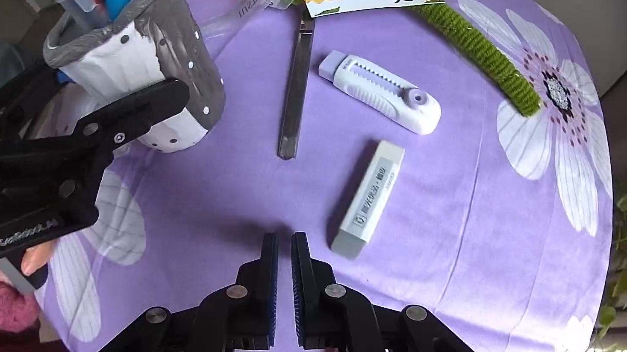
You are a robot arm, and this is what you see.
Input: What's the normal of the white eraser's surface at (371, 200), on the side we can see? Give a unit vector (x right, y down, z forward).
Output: [-0.01, -0.34, -0.94]
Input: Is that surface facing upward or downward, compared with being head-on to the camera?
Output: up
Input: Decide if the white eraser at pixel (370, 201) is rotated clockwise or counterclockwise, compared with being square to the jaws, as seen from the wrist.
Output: CW
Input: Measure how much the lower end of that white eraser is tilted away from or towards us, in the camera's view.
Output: towards by 18°
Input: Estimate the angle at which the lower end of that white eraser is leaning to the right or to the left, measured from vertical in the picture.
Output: left by 24°
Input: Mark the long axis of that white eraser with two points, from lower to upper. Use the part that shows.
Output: (343, 256) and (394, 143)
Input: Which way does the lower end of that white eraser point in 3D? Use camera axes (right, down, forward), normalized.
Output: [-0.45, 0.85, -0.28]
